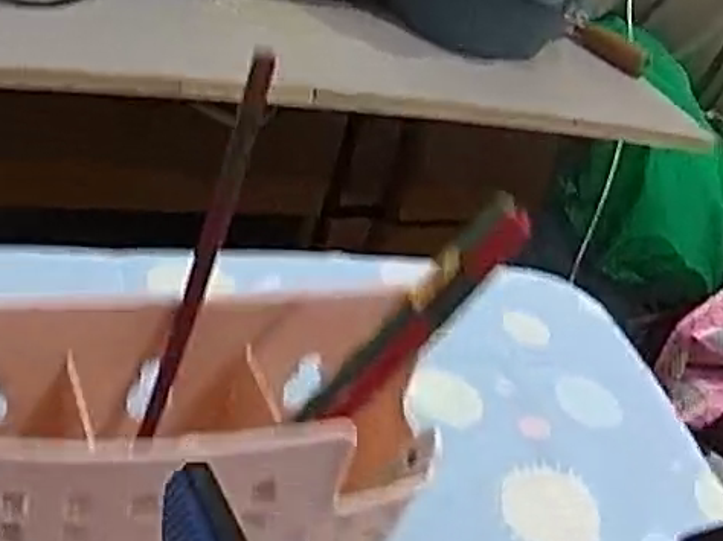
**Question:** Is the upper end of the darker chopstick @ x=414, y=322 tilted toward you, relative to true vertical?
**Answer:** no

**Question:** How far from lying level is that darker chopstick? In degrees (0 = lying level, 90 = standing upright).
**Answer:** 64°

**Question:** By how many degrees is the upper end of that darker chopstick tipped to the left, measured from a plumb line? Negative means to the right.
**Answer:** -23

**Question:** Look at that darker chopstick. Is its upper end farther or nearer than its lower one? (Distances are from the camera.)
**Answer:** nearer

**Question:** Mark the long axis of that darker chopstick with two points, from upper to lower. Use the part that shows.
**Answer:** x=519, y=207 and x=303, y=432

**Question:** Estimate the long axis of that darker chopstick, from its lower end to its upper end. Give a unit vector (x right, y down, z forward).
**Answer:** x=0.65, y=-0.70, z=-0.30

